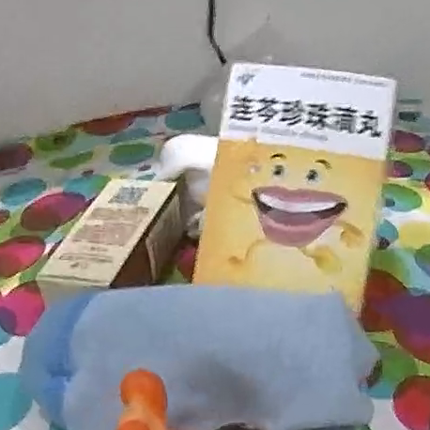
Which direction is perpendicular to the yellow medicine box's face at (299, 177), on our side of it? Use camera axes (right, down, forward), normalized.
(-0.31, -0.14, -0.94)
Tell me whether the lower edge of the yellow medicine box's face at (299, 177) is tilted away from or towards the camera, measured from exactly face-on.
towards the camera
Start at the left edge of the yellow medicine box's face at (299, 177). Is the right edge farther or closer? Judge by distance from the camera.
closer
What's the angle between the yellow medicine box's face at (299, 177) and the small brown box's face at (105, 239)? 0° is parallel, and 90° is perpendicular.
47 degrees
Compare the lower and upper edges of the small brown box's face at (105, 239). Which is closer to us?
the lower edge
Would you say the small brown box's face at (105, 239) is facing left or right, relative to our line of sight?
left
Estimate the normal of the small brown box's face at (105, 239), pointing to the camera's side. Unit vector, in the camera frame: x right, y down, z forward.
(-0.08, -0.82, -0.57)
